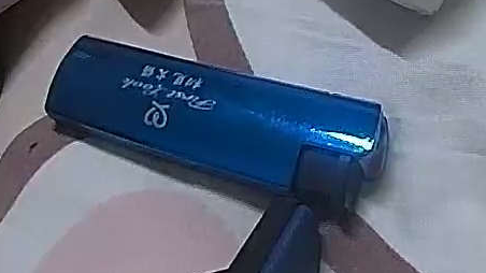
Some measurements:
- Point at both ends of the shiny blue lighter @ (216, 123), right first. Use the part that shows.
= (382, 172) and (54, 67)
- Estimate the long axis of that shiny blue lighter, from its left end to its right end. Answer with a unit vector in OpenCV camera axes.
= (0.84, 0.25, -0.49)
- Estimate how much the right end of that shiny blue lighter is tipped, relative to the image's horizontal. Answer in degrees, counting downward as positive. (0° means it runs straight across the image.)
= 18
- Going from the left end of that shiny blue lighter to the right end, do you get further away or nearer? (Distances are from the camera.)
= nearer
